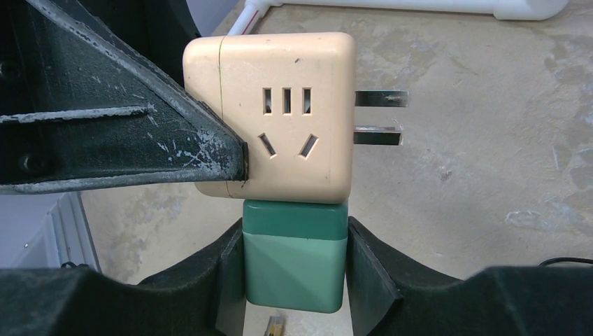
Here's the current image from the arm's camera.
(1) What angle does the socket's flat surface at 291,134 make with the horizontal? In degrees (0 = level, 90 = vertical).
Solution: 40 degrees
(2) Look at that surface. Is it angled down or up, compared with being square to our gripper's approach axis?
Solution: up
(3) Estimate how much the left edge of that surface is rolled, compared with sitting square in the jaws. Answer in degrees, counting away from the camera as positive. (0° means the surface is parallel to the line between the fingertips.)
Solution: 7
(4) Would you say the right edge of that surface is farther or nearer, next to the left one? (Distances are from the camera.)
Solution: nearer
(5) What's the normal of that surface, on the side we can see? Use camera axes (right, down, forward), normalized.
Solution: [-0.14, 0.17, -0.98]
